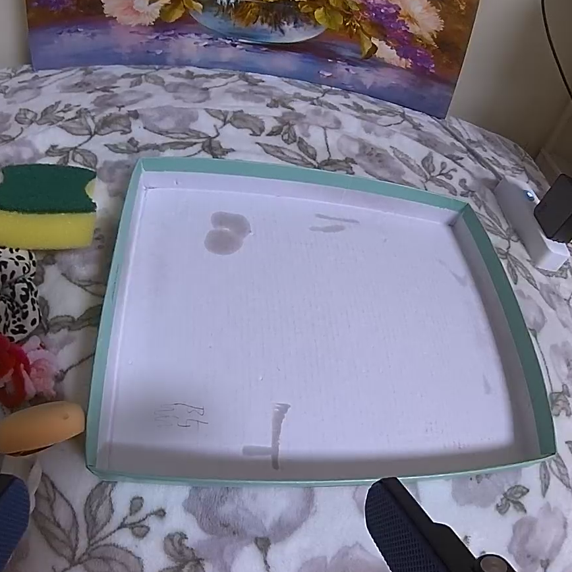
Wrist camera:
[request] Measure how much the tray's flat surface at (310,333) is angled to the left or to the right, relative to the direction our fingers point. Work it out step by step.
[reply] Normal (right, down, forward): (0.22, -0.60, -0.77)
Fingers: (-0.22, -0.08, 0.97)
Result: 2 deg to the right
